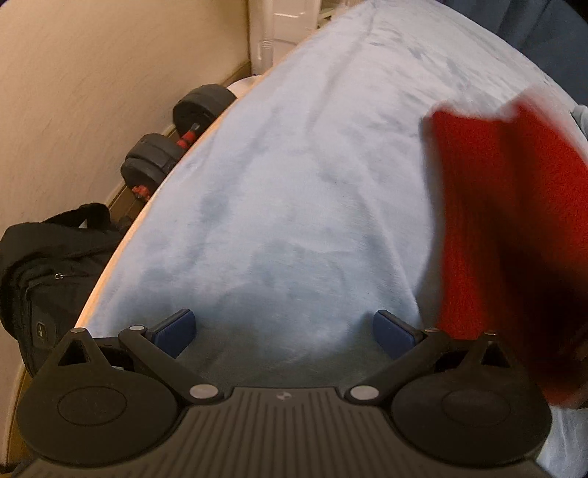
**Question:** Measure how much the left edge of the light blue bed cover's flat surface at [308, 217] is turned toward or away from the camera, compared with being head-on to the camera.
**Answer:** toward the camera by 8 degrees

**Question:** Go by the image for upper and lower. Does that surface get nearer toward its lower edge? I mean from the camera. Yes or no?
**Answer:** yes

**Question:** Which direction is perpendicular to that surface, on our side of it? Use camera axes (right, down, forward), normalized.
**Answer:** x=0.08, y=-0.44, z=-0.89

